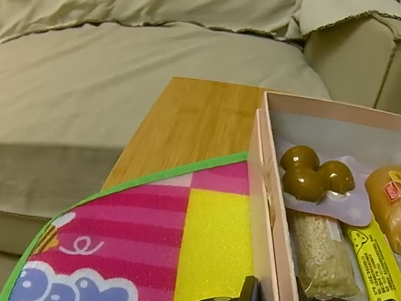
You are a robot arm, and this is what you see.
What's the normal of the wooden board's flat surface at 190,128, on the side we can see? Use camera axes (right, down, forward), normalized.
x=0.04, y=-0.82, z=-0.58
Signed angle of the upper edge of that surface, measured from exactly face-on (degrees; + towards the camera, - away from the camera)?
-59
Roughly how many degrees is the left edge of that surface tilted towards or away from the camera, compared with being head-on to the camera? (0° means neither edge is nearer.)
3 degrees towards the camera
